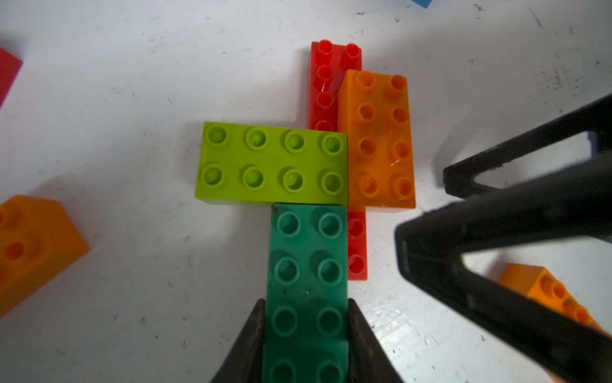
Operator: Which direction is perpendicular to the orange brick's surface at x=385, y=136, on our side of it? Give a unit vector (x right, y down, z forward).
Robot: [0.07, -0.17, -0.98]
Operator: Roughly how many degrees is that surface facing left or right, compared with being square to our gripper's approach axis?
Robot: Right by 5°
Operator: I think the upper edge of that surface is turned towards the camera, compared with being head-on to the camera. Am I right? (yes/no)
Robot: No
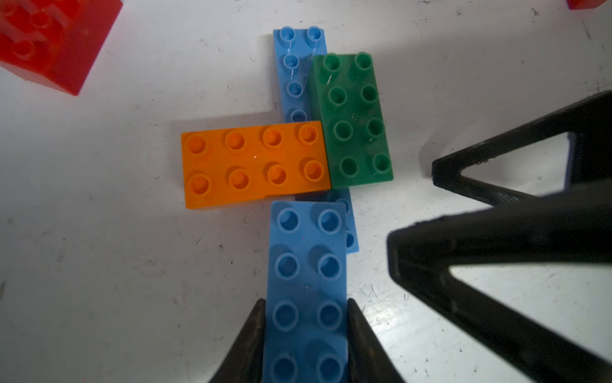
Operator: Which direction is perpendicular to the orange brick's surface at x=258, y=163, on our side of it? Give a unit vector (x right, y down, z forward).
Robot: [0.17, -0.09, -0.98]
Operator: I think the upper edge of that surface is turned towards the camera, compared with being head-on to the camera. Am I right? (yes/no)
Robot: No
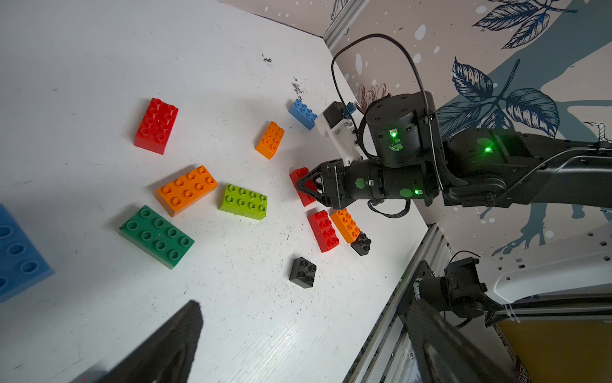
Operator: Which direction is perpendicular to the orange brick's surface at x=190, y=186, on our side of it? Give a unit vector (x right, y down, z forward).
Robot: [0.61, -0.37, -0.70]
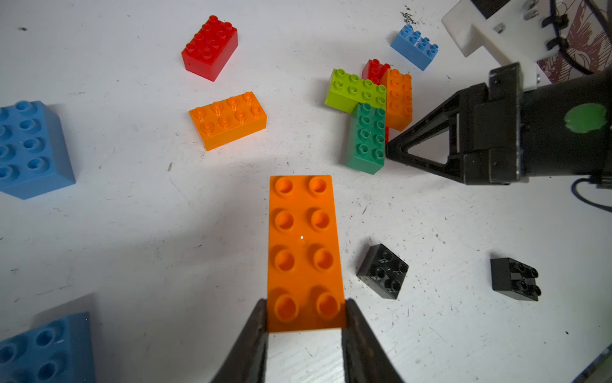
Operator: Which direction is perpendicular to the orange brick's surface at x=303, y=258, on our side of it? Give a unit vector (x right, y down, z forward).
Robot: [0.08, -0.40, -0.91]
